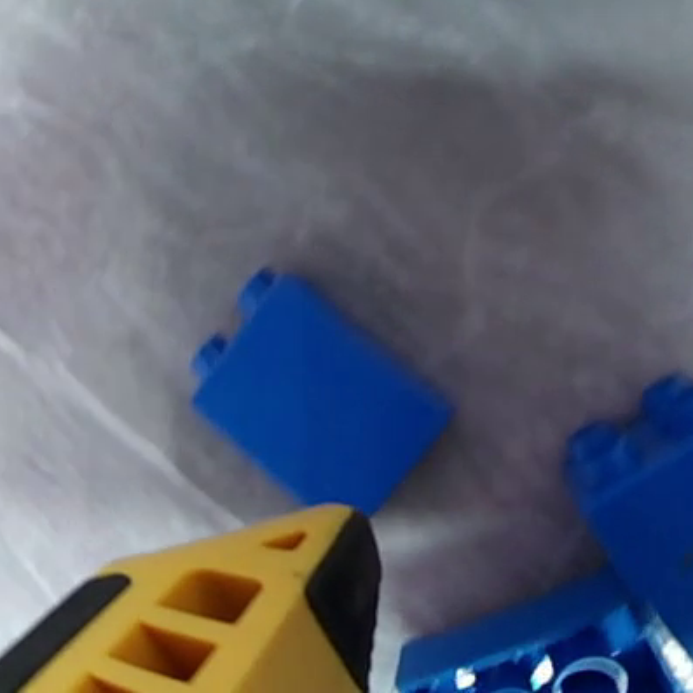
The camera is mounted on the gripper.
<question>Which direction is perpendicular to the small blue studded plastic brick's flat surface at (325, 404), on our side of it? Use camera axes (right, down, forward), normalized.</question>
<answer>(-0.19, 0.10, -0.98)</answer>
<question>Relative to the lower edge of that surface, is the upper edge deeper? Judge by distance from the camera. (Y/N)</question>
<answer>N</answer>
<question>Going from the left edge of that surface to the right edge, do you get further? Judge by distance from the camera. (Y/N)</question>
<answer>N</answer>
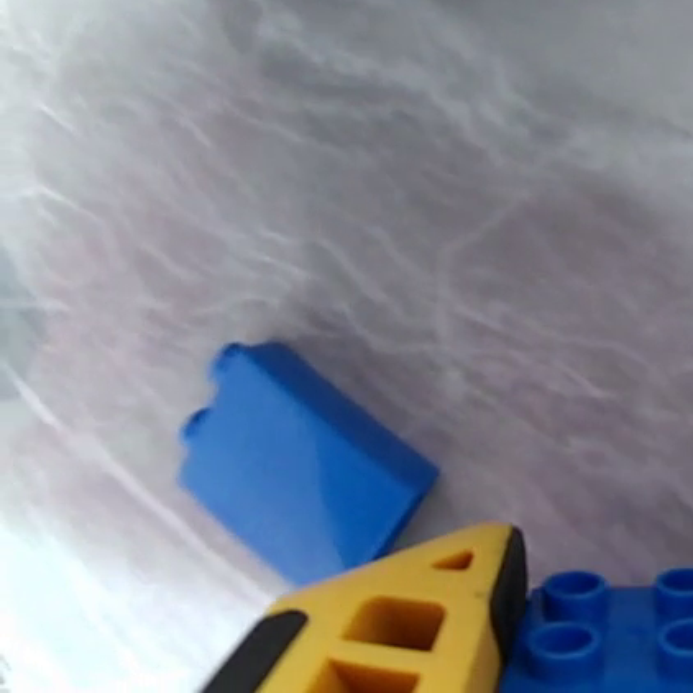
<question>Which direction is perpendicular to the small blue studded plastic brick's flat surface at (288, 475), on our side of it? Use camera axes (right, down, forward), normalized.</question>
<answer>(-0.39, 0.10, -0.91)</answer>
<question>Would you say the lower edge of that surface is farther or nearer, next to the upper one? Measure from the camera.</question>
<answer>Farther</answer>
